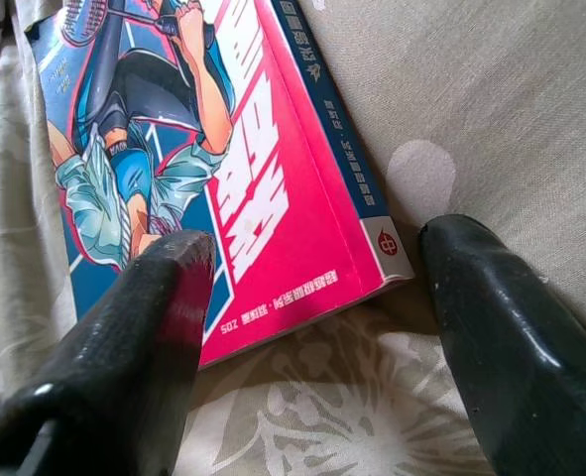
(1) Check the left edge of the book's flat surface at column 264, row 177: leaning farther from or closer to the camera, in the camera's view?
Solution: Farther from the camera.
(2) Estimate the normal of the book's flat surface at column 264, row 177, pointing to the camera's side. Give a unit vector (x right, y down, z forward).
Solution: (-0.70, -0.02, -0.71)
